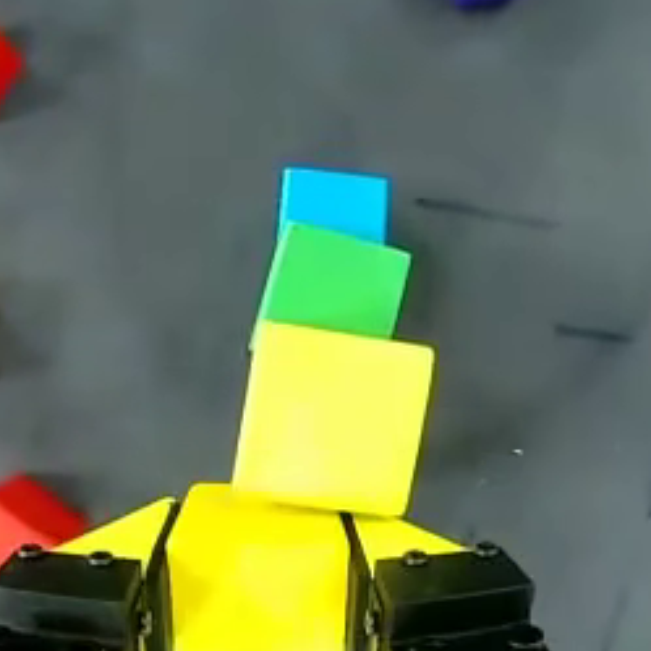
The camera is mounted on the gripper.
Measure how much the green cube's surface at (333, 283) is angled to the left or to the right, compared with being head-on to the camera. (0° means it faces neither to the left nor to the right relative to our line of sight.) 7° to the right
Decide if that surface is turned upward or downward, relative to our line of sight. upward
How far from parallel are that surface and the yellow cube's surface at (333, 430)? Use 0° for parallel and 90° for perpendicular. 4°
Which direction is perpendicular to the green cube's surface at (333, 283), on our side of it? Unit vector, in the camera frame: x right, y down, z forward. x=0.11, y=-0.09, z=-0.99
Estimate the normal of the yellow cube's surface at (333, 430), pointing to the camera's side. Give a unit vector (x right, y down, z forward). x=0.10, y=-0.01, z=-1.00
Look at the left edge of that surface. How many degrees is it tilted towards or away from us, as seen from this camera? 7° towards us
